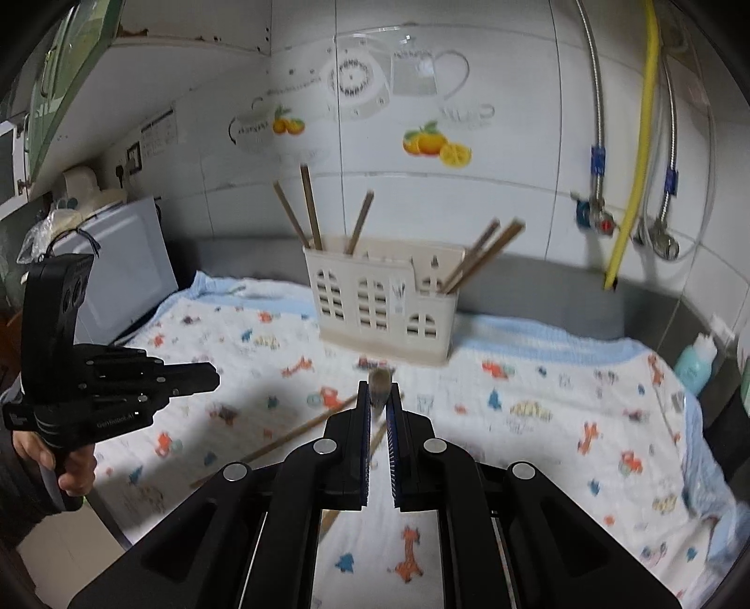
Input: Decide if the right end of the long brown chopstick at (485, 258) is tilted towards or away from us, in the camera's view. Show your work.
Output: Ends: right (522, 221); left (447, 294)
Axis, left to right (right, down, forward): [0.28, -0.43, -0.86]
Result: Towards.
